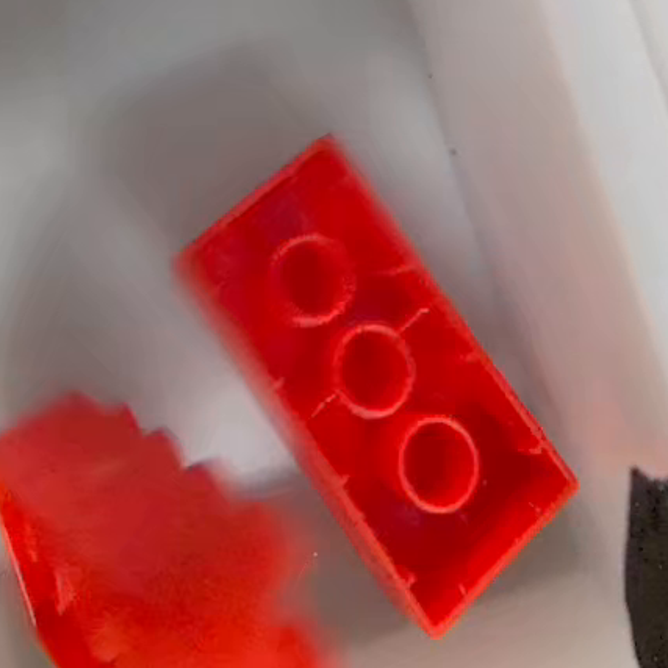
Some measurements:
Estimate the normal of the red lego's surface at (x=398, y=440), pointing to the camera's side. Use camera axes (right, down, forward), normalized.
x=0.08, y=0.15, z=-0.99

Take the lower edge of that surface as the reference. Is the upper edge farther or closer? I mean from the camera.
closer

